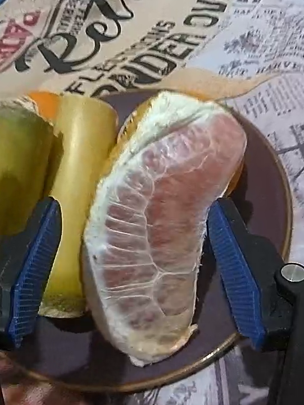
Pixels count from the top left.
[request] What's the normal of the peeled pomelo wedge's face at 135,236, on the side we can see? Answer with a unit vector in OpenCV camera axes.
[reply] (0.01, 0.06, -1.00)
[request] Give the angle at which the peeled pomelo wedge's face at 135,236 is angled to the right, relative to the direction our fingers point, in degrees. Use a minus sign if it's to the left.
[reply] -3
